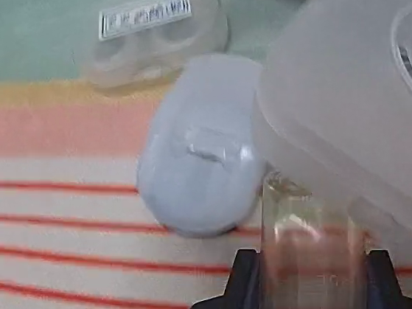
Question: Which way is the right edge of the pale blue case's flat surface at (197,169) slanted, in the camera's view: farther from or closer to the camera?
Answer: Closer

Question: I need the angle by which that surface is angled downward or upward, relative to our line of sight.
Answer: 10 degrees up

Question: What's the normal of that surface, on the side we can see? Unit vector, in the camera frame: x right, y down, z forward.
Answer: x=-0.22, y=-0.20, z=-0.95

